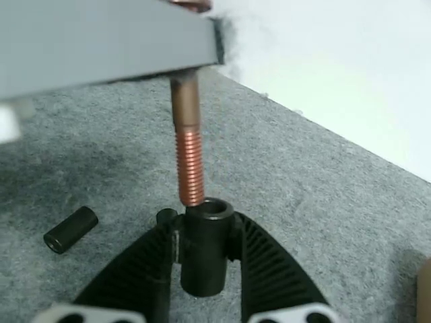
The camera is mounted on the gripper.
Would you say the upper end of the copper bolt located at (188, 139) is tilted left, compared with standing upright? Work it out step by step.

Ends: upper (183, 70); lower (193, 205)
Axis, lower to upper (right, down, forward): (-0.04, -0.93, -0.36)
Up: (0.22, -0.77, -0.60)
Result: Yes

